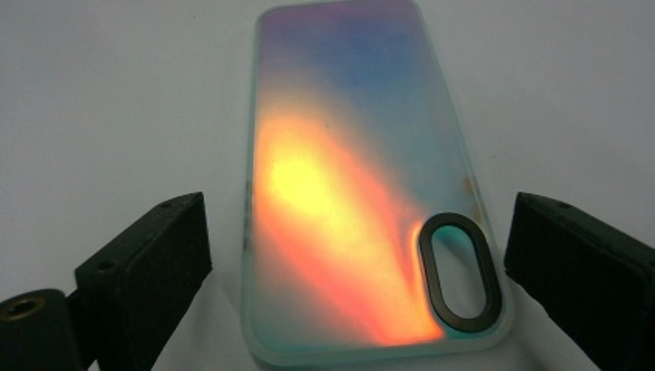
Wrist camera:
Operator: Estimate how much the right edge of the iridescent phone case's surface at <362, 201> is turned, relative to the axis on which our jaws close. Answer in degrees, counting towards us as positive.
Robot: 2
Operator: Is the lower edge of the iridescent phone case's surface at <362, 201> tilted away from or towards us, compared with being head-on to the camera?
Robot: Towards.
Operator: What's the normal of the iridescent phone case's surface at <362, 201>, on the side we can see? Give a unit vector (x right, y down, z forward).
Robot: x=-0.03, y=-0.47, z=-0.88
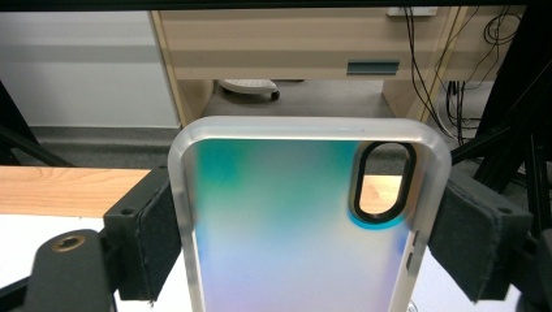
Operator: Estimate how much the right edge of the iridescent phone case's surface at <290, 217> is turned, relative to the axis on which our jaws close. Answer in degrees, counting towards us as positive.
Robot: -1
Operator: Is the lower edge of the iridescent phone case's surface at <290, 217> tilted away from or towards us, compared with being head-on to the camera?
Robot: Away.
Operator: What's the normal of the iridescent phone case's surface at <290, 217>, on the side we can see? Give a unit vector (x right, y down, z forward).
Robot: x=0.03, y=0.41, z=-0.91
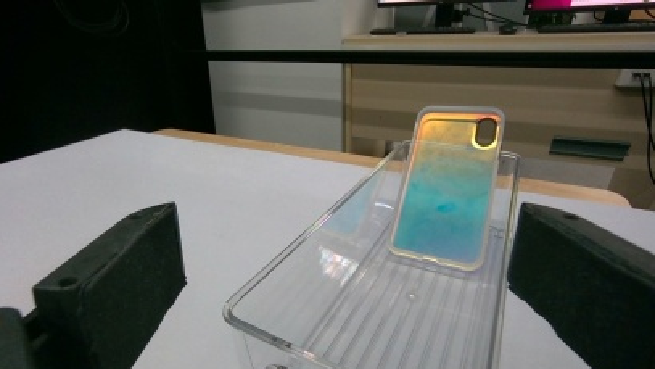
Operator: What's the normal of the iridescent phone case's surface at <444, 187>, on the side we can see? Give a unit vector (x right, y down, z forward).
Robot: x=-0.26, y=-0.42, z=-0.87
